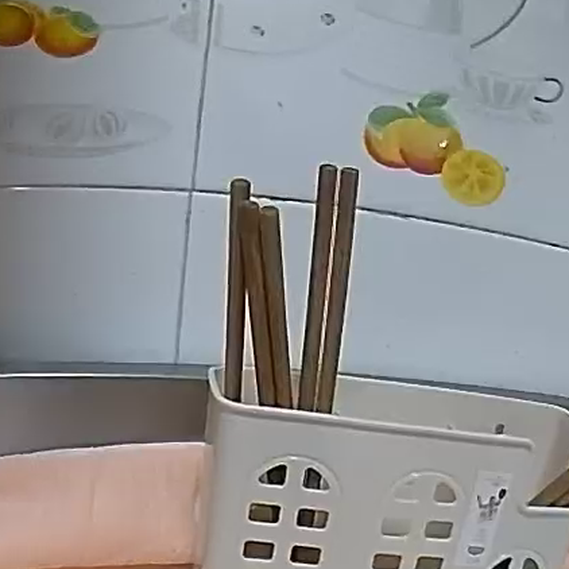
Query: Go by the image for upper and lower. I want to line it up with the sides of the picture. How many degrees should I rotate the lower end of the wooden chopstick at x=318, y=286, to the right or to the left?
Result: turn it right by 6 degrees
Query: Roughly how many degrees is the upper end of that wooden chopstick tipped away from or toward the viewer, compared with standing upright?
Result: toward by 8 degrees
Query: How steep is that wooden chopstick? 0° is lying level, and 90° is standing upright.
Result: 82 degrees
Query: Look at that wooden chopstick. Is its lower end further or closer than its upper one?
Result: further
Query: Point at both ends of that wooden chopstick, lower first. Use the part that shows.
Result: x=305, y=410 and x=329, y=164
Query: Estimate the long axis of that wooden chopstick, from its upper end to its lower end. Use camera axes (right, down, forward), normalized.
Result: (-0.08, 0.95, 0.30)
